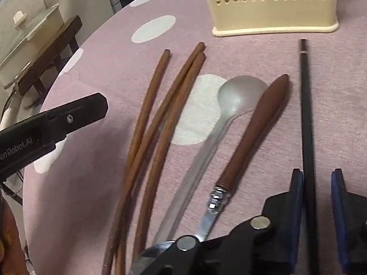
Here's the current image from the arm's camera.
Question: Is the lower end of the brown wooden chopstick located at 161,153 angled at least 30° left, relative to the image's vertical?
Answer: No.

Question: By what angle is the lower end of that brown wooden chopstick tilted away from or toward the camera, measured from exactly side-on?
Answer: 30° toward.

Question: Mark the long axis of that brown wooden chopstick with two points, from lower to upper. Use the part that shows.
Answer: 138,258 and 202,52

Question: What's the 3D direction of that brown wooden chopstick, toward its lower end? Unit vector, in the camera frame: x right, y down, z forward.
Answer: (-0.28, 0.82, -0.49)

